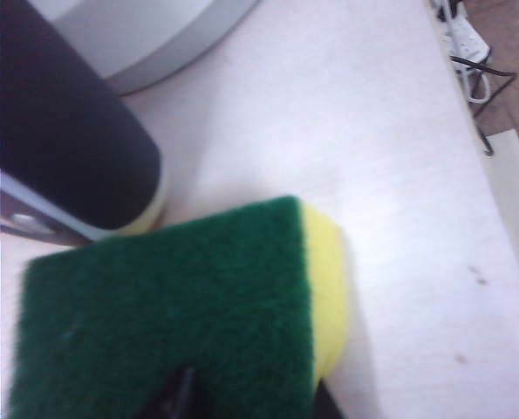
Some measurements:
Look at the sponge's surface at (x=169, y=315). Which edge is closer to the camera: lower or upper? Lower
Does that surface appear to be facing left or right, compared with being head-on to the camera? Left
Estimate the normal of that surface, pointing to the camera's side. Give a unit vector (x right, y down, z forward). x=-0.44, y=-0.32, z=-0.84
